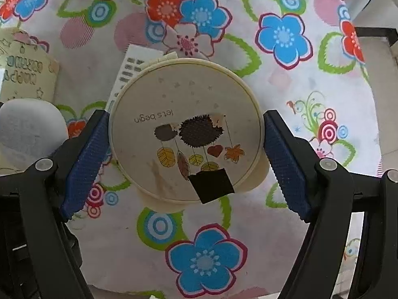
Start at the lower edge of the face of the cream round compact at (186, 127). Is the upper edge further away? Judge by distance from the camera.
no
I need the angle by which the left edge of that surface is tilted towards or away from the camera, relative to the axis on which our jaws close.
2° away from the camera
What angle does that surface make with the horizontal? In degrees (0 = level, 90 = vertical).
26°
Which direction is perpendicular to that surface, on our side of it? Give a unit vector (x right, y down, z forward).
(0.02, 0.37, -0.93)
